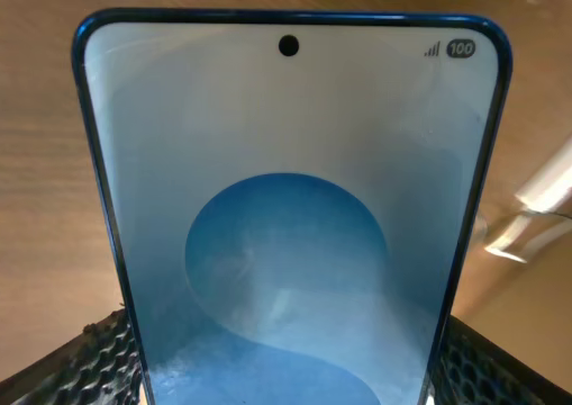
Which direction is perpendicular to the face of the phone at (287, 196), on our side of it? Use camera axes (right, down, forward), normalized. (0.00, 0.40, -0.92)
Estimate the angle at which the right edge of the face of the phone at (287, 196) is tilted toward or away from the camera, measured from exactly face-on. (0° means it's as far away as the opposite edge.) 0°
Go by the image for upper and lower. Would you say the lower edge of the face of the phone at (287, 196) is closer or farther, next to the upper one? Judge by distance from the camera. farther
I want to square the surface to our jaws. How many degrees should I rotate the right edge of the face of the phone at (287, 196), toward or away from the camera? turn it 1° toward the camera
